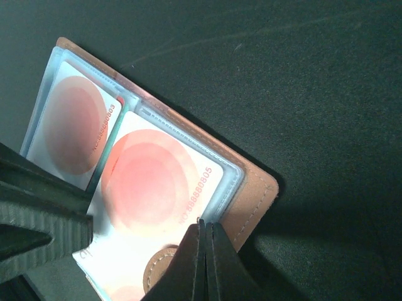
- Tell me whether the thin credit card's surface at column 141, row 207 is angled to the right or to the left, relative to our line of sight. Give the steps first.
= Normal (right, down, forward): (-0.44, -0.02, -0.90)
Result: left
